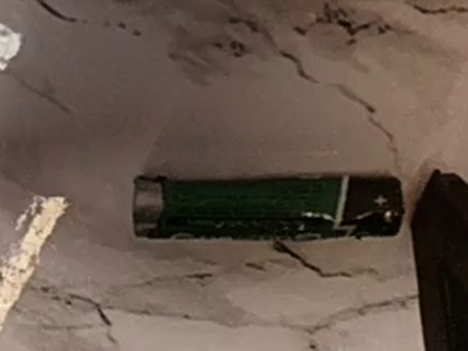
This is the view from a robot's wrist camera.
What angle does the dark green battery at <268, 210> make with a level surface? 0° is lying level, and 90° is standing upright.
0 degrees
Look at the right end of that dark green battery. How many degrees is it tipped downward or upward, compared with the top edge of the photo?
2 degrees upward
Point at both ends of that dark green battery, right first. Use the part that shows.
<402, 200> and <133, 210>
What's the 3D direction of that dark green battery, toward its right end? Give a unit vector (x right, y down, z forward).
(1.00, -0.02, -0.01)
